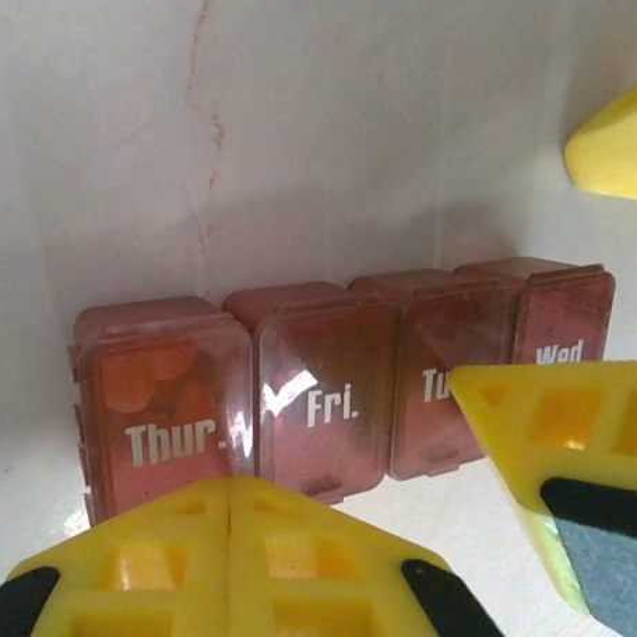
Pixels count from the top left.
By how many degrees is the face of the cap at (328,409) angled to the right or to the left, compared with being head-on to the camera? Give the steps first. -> Normal (right, down, forward): x=0.49, y=0.23, z=-0.84
Result: to the right by 32 degrees
